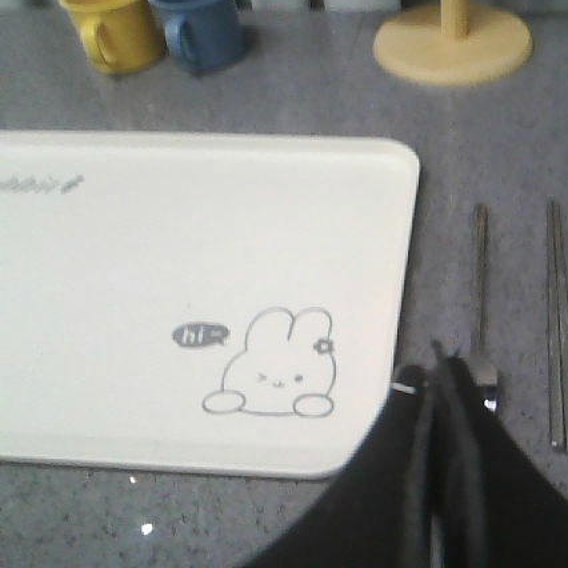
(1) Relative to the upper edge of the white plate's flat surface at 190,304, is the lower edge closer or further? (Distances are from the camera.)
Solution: closer
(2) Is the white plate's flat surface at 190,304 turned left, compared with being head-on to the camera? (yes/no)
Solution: yes
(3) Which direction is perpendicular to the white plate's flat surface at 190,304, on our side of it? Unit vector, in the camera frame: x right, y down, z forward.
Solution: (-0.17, -0.67, -0.73)
